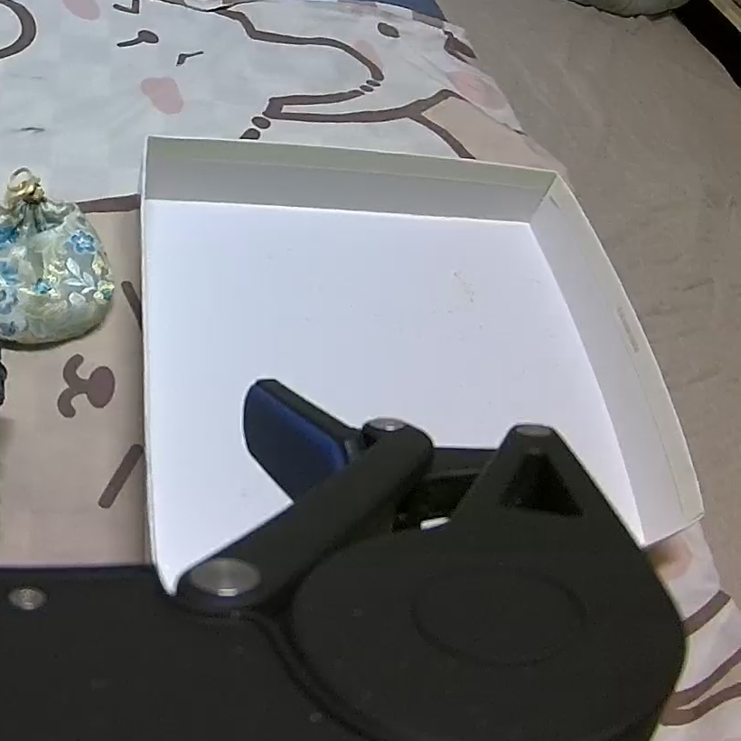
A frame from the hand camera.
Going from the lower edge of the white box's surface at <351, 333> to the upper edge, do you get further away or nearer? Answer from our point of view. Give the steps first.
Normal (right, down, forward): [0.40, -0.50, -0.77]
Result: further away
